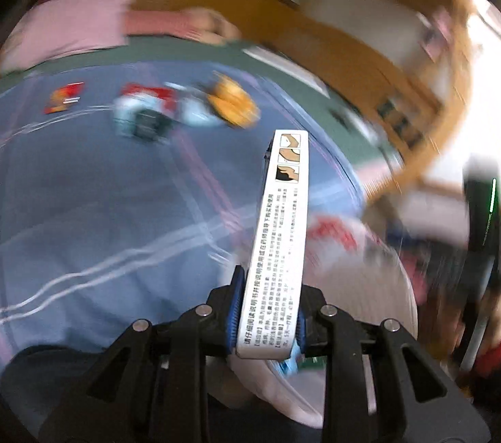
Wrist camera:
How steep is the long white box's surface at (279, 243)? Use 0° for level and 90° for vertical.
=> 30°
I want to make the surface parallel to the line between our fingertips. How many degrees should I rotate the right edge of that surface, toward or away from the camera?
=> turn it 4° away from the camera
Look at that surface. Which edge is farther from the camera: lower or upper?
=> upper
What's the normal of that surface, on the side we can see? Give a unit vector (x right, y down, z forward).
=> (-0.12, -0.47, -0.88)
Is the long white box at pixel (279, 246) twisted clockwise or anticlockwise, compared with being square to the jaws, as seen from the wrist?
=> clockwise
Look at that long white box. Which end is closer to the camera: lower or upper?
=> lower
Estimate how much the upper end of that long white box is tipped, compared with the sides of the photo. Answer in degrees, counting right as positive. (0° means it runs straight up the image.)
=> 7
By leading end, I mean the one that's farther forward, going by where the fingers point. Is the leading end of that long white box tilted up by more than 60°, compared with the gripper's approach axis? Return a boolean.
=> false
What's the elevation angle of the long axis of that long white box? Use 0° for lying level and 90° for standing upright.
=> 10°
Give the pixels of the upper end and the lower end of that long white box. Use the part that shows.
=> (291, 129) and (263, 361)
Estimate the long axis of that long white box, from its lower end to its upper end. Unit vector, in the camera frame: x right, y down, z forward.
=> (0.17, -0.88, 0.45)
